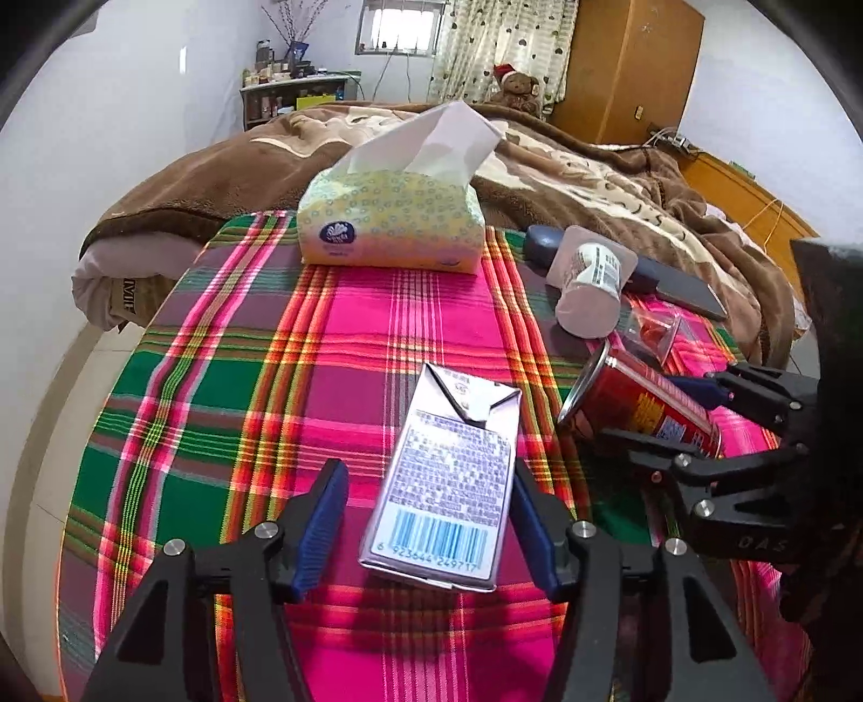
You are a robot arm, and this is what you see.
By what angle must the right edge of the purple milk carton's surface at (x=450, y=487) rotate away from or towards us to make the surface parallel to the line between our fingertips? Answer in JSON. {"turn": "towards", "degrees": 7}
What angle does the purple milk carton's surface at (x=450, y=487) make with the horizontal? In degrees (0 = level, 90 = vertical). 1 degree
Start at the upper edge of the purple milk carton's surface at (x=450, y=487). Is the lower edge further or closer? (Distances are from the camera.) closer
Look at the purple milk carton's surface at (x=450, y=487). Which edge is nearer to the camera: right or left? the left edge
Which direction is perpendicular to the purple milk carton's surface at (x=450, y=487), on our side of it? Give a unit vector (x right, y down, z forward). x=0.15, y=-0.66, z=-0.73
